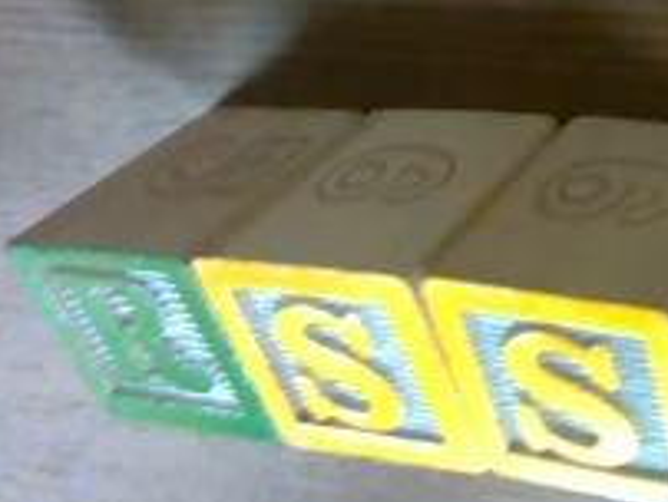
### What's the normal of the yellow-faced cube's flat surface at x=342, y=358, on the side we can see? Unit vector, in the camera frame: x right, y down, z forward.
(-0.60, 0.61, -0.52)

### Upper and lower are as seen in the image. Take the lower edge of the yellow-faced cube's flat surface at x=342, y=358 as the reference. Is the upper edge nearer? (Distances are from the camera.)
Yes

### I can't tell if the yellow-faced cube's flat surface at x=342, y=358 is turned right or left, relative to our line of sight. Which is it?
Left

